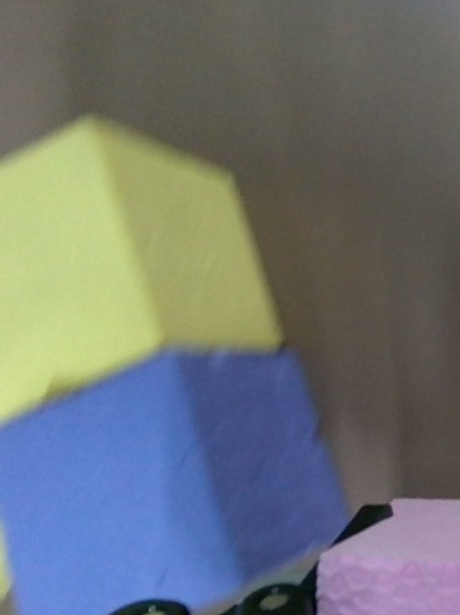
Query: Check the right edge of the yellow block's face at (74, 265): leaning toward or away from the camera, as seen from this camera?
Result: Toward.
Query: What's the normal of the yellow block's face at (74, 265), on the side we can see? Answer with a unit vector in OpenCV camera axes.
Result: [-0.53, -0.06, -0.84]
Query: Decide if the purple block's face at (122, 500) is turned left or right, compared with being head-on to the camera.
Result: Left.
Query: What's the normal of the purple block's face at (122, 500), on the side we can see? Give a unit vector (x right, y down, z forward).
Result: [-0.55, -0.09, -0.83]
